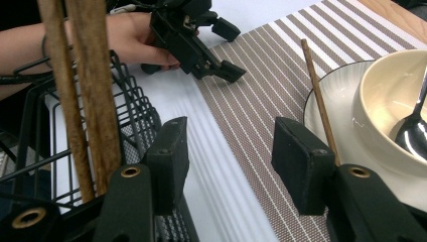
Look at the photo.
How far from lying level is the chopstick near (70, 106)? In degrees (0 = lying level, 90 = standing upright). 47 degrees
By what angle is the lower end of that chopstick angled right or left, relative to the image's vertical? 12 degrees right
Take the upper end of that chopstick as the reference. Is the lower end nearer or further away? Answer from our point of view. further away
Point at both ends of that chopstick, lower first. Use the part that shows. (89, 200) and (48, 0)
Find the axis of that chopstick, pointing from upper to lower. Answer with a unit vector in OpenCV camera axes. (0.01, 0.96, 0.29)
